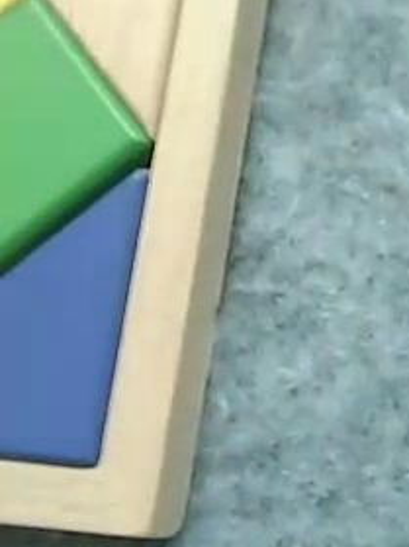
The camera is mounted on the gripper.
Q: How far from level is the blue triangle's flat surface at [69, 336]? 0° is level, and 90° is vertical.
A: 1 deg
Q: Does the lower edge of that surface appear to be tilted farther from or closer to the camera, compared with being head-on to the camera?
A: Closer to the camera
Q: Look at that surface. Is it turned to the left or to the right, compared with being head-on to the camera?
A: To the left
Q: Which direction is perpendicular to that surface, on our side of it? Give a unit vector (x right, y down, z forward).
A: [-0.47, -0.21, -0.86]
